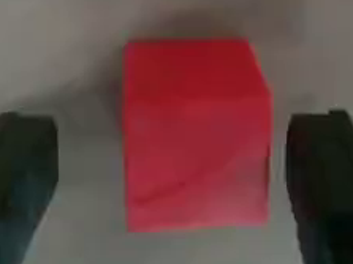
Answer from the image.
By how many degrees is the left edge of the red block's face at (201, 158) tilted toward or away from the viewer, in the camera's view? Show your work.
Normal (right, down, forward): x=0.06, y=0.49, z=-0.87
Result: toward the viewer by 7°
